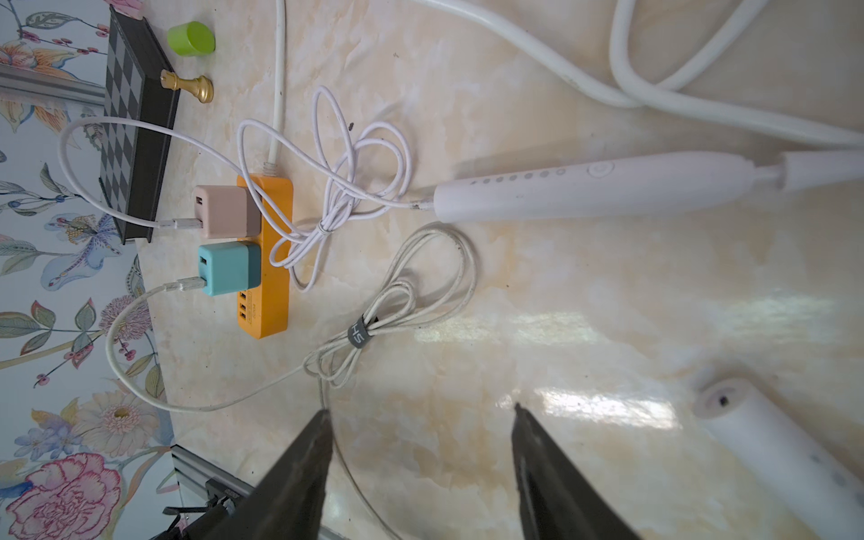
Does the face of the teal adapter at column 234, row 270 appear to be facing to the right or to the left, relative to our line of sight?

right

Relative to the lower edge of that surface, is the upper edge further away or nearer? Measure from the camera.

nearer

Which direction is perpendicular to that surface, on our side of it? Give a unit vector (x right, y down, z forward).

(0.82, 0.27, -0.51)

